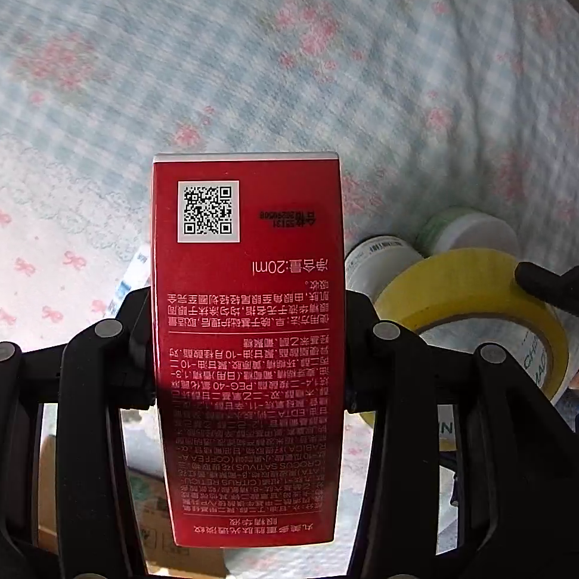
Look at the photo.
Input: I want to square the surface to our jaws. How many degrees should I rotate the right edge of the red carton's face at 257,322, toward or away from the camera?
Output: turn it away from the camera by 1°
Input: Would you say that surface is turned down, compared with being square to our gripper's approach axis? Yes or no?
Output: no
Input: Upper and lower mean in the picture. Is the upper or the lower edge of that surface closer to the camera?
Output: the upper edge
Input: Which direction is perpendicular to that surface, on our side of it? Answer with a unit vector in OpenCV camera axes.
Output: [0.11, 0.12, -0.99]
